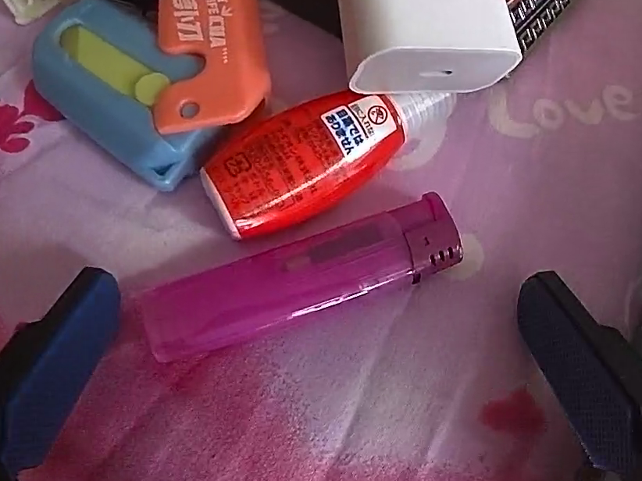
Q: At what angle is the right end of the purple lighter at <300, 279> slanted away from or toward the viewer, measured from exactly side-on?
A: 2° away from the viewer
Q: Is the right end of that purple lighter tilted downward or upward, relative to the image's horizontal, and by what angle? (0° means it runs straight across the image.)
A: 19° upward
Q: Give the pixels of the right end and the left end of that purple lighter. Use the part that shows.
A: <454, 221> and <144, 328>
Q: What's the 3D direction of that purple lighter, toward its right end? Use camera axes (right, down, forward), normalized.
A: x=0.94, y=-0.33, z=0.09
